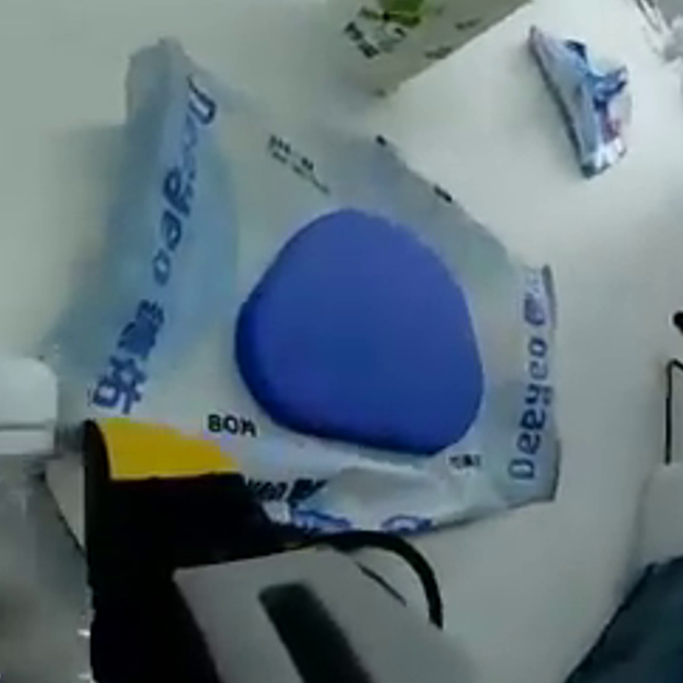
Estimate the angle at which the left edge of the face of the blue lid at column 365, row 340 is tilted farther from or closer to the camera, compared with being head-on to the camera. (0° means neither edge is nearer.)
Closer to the camera by 46°
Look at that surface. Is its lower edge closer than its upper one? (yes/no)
Yes
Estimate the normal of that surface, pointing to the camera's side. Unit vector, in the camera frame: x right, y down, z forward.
(0.69, -0.17, -0.71)
